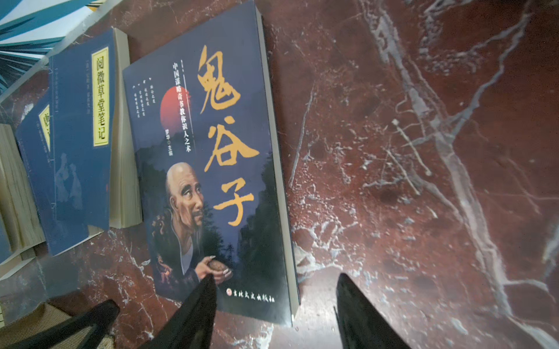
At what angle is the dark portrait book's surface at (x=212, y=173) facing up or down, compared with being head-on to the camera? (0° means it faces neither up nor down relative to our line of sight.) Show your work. Normal (right, down, forward): [-0.38, 0.09, -0.92]
Result: 7 degrees down.
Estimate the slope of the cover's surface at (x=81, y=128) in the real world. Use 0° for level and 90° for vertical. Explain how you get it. Normal (right, down, forward): [-0.34, 0.02, -0.94]
Up: [-0.35, 0.09, -0.93]
Result: 4 degrees.
